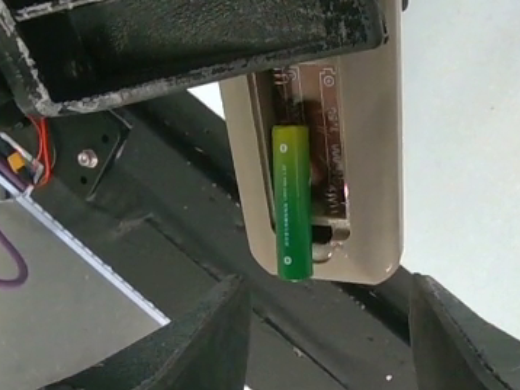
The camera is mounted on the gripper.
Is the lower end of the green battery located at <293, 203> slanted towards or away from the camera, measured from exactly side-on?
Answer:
away from the camera
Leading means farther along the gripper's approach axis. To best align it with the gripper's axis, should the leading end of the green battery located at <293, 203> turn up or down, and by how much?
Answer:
turn it 58 degrees down
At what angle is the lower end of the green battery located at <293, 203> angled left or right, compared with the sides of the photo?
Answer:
3 degrees right
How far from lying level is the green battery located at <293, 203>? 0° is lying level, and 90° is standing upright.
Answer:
3 degrees
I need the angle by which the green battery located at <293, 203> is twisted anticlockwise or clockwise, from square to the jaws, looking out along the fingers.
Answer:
2 degrees anticlockwise
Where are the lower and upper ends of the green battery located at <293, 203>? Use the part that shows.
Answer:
<297, 280> and <288, 125>
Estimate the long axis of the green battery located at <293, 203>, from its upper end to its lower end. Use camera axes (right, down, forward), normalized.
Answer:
(0.07, 0.96, 0.27)
